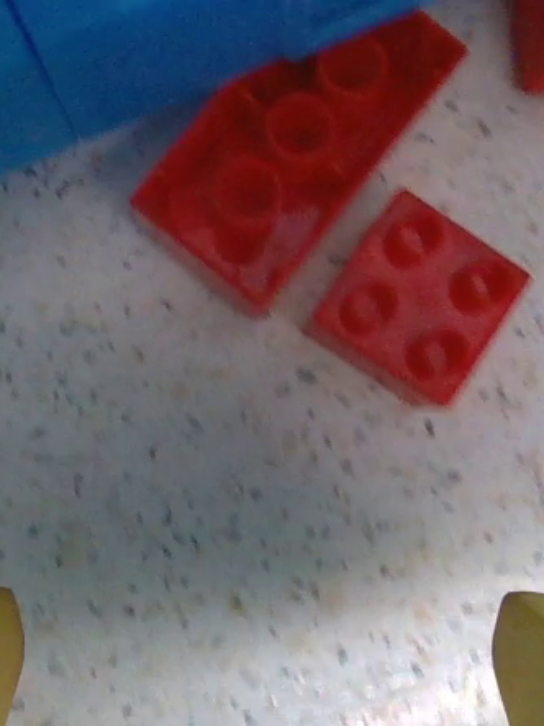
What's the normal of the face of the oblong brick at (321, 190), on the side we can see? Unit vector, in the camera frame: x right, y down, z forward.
[0.12, -0.04, -0.99]
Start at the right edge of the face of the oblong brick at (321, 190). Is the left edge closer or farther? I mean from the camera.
Closer.
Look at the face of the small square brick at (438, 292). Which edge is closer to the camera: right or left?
Left.
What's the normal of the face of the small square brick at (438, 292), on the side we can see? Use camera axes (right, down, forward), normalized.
[0.08, -0.06, -1.00]
